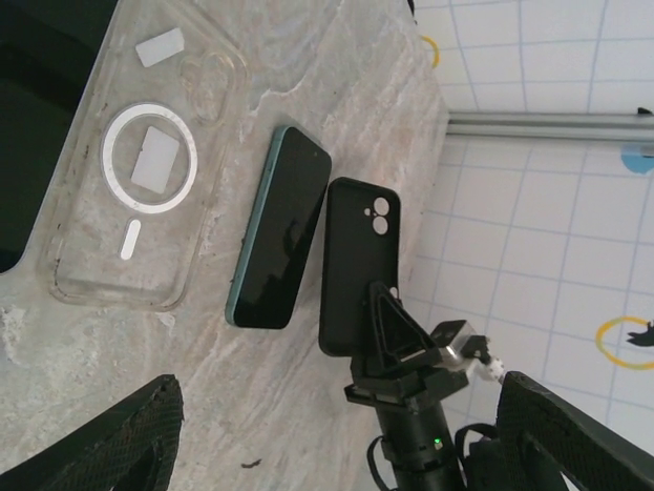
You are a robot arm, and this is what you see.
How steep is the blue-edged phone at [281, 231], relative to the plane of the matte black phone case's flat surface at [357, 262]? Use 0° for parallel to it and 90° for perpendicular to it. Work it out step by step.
Ends: lower [255, 330]; upper [308, 131]
Axis, upper to lower (right, down, forward): x=-0.25, y=0.97, z=-0.07
Other normal: x=0.53, y=-0.09, z=-0.84
Result: 9 deg.
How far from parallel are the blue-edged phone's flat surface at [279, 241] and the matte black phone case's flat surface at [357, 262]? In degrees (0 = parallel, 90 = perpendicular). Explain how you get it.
Normal (right, down, forward): x=0.84, y=0.18, z=-0.52
Other normal: x=0.53, y=-0.09, z=-0.84
Result: 30 deg.
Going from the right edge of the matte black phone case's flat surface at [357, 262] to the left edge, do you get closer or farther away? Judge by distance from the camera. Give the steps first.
Normal (right, down, forward): x=0.53, y=-0.09, z=-0.84
Result: Closer.
